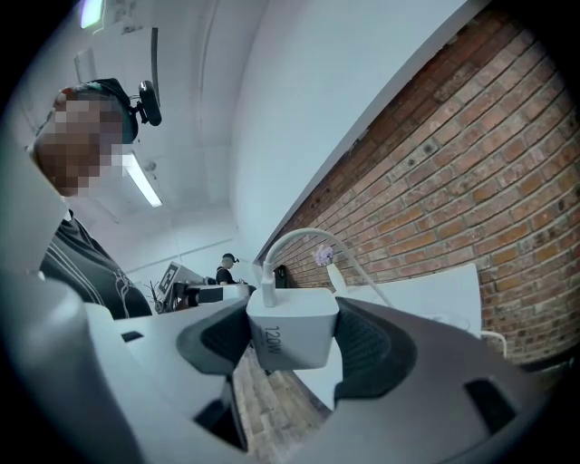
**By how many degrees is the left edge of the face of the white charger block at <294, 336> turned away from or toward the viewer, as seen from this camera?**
2 degrees toward.

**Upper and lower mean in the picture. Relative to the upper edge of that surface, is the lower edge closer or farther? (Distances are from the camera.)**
Farther.

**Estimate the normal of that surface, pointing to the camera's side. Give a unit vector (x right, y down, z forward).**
[-0.01, 0.20, -0.98]

